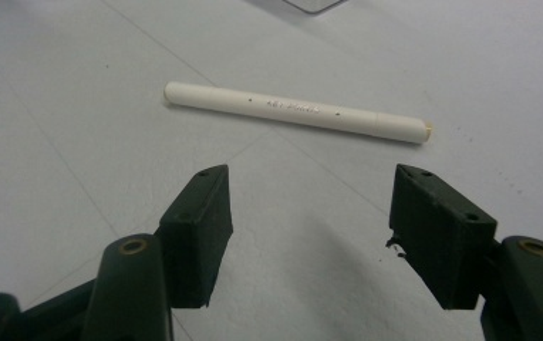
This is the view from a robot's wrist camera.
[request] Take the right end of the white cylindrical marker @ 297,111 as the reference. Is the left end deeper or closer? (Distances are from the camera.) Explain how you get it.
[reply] Ends: left 165,90; right 430,133
Axis, right to left (right, down, forward): x=-0.97, y=-0.18, z=0.17
Result: deeper
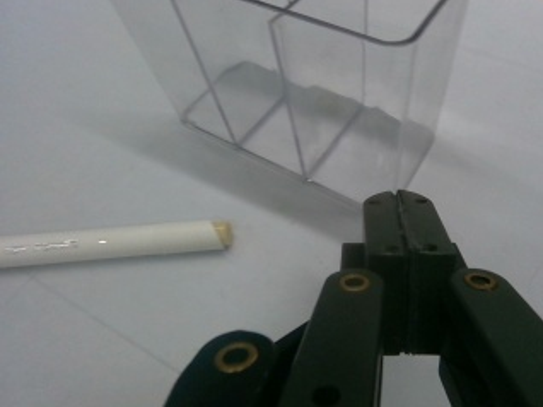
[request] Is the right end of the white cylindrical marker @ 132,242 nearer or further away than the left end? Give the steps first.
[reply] Ends: right 231,234; left 0,252
Axis, left to right (right, down, forward): x=0.98, y=-0.08, z=-0.20
Result: nearer
